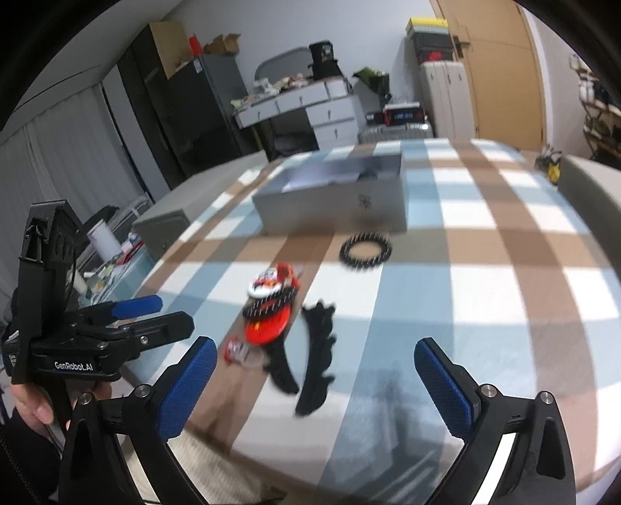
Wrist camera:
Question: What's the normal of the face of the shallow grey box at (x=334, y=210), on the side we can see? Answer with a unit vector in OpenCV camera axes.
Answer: (-0.35, 0.63, -0.70)

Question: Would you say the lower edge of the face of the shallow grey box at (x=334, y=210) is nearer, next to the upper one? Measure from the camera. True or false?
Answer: False

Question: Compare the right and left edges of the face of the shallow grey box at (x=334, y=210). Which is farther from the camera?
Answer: The left edge

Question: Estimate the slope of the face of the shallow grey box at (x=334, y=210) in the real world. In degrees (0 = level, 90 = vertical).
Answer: 90 degrees

